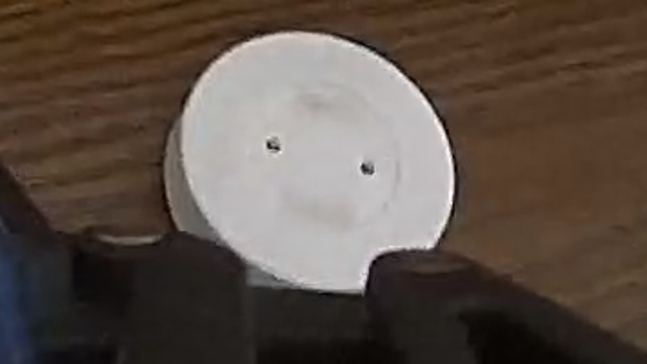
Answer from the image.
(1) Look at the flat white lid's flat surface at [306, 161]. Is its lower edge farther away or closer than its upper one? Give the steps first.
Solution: Normal (right, down, forward): (0.33, -0.46, -0.82)
Result: Closer
